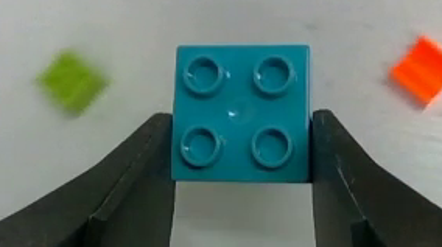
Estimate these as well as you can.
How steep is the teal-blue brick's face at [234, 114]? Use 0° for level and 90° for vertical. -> 5 degrees.
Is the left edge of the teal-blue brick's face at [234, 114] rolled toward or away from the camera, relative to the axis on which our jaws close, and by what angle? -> Away by 5 degrees.
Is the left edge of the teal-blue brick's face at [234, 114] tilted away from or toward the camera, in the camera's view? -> Away.
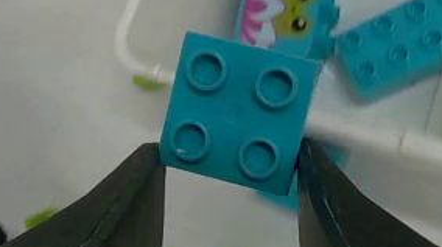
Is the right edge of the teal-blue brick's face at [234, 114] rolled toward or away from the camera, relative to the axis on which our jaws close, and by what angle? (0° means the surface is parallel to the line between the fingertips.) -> Toward by 10 degrees.
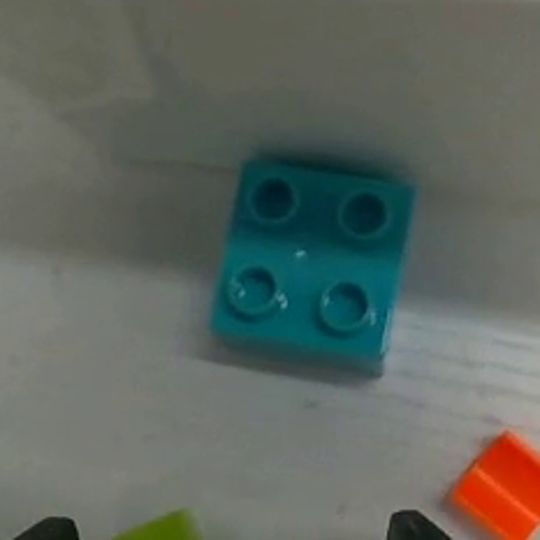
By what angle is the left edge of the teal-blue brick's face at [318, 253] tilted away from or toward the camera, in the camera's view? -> Away by 4 degrees.
